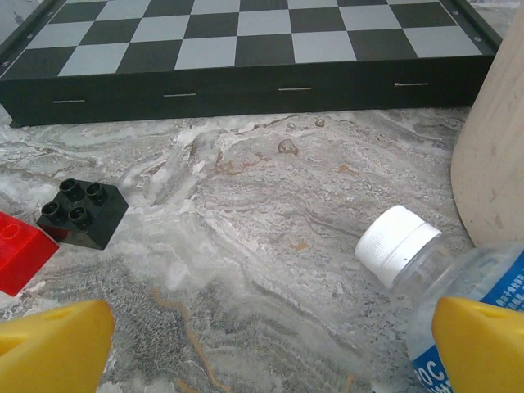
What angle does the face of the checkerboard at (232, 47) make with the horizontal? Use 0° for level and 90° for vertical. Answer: 0 degrees
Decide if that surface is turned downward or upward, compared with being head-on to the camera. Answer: Up
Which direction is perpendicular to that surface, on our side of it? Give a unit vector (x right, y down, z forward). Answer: [-0.06, -0.60, -0.80]
